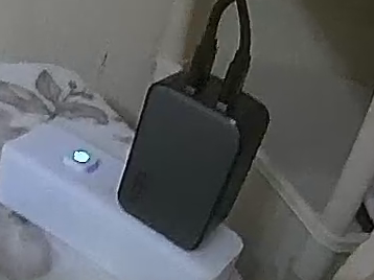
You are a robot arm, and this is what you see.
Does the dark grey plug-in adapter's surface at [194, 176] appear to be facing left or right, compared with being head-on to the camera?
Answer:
left
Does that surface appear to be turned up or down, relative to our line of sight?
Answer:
down
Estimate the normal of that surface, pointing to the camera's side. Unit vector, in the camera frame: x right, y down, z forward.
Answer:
[-0.35, 0.33, -0.88]
